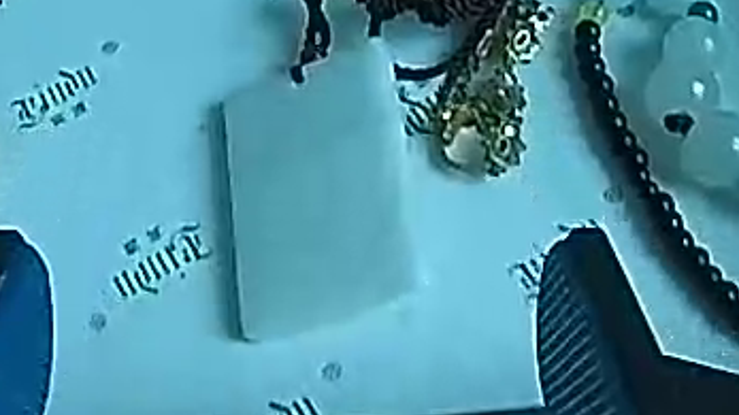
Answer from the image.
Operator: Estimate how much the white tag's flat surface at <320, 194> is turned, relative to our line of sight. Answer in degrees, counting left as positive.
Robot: 8
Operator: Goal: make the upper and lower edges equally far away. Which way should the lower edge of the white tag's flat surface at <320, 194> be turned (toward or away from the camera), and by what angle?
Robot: turn it away from the camera by 32°
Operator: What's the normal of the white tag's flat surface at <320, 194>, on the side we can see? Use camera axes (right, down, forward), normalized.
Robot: (-0.08, -0.51, -0.85)
